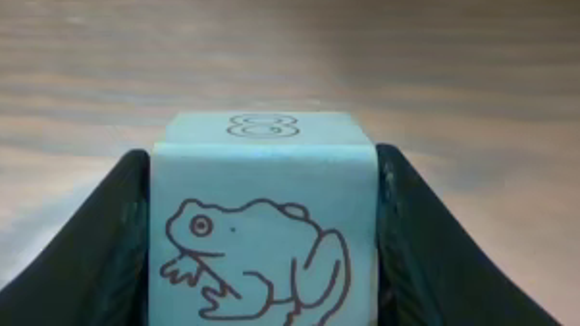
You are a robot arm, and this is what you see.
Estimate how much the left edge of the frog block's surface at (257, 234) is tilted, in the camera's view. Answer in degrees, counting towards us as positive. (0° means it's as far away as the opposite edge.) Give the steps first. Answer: Normal (right, down, forward): x=0.08, y=0.26, z=-0.96
Result: 2
